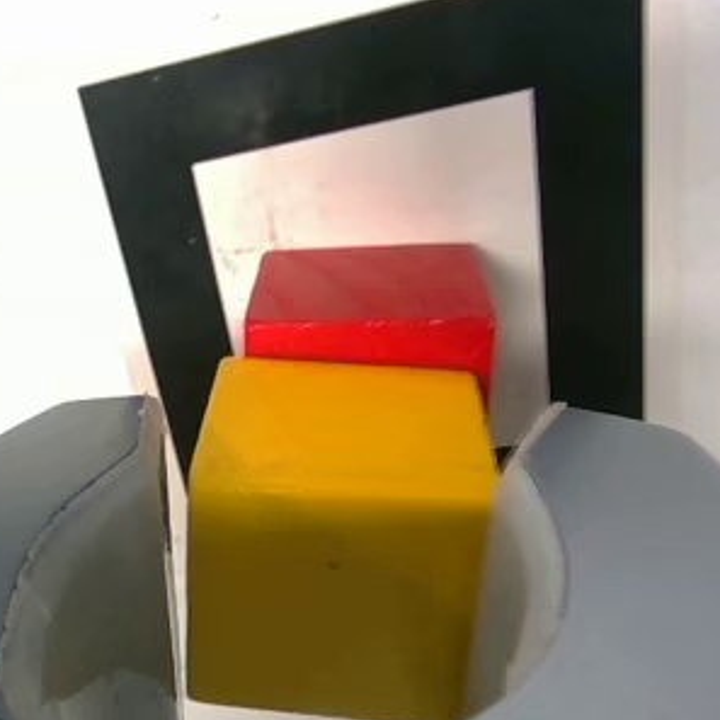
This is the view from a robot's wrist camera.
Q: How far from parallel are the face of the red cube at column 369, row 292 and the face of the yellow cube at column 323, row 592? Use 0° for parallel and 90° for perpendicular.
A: 82°
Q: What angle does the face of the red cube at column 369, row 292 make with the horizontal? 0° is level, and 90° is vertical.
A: 89°
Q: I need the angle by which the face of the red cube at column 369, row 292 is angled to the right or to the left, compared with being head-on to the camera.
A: 1° left
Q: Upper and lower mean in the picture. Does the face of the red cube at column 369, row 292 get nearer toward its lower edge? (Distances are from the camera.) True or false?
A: true
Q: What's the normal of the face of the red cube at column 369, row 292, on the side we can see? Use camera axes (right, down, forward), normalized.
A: (-0.01, -0.92, -0.39)
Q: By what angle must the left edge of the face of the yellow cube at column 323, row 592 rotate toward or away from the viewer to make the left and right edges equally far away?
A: turn it 2° toward the viewer
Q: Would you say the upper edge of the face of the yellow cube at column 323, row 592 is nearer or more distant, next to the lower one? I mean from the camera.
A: nearer
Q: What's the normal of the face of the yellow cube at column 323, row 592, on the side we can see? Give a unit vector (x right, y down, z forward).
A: (0.01, 0.26, -0.96)
